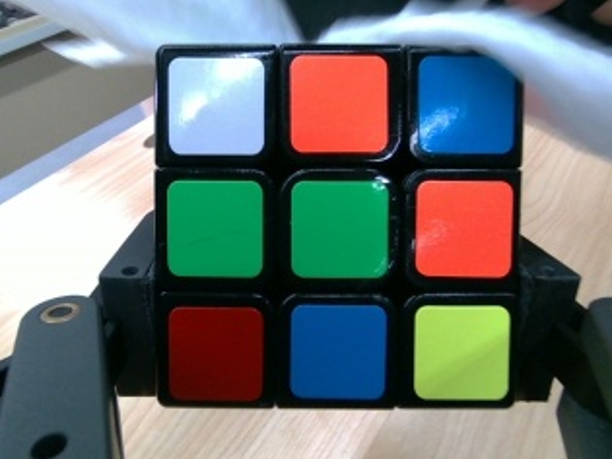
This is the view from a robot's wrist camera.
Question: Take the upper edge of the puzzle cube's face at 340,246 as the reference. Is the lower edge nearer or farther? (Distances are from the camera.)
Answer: farther

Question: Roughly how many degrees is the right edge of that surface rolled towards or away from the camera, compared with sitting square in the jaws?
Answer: 3 degrees towards the camera

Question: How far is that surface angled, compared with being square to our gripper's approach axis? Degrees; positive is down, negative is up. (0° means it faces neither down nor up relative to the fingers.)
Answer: -12

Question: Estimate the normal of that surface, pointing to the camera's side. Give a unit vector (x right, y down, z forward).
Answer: x=0.03, y=0.10, z=-0.99

